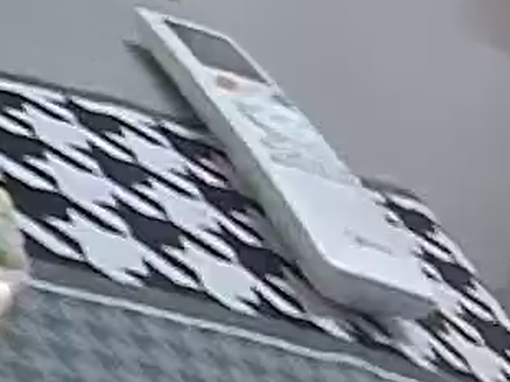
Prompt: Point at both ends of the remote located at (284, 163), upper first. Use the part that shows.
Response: (147, 5) and (404, 336)

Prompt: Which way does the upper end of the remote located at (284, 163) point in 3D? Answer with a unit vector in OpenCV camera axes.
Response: [-0.39, -0.52, 0.76]

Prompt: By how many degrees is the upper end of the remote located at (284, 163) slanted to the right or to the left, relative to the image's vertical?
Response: 38° to the left.

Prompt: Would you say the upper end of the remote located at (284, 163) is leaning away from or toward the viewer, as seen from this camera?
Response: Away from the viewer.

